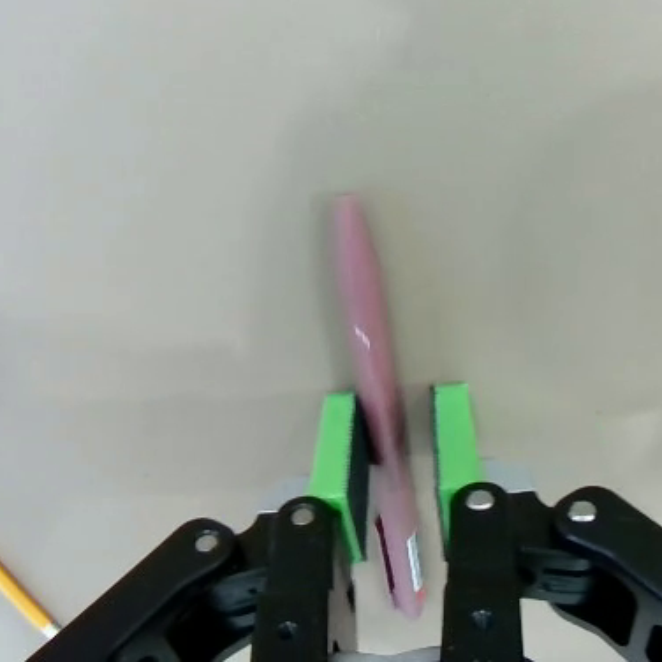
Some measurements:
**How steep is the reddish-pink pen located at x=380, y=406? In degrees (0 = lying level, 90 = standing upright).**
2 degrees

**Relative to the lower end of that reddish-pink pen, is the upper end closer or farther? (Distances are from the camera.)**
Closer

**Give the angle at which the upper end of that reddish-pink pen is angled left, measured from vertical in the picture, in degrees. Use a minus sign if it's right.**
9

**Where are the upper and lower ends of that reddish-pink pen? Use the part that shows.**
x=349, y=195 and x=414, y=617

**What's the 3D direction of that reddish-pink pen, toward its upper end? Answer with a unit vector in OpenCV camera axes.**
(-0.16, -0.87, -0.46)

